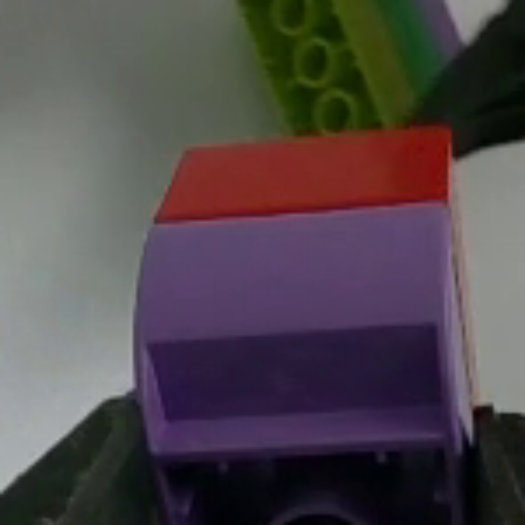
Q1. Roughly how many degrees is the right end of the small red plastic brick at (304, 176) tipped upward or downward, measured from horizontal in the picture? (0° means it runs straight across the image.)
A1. up by 5 deg

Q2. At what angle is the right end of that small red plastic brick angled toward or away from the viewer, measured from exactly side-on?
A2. toward by 3 deg

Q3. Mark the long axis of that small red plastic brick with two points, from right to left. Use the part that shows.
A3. (452, 162) and (155, 190)

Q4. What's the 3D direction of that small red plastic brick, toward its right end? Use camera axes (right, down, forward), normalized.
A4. [0.99, -0.09, -0.09]

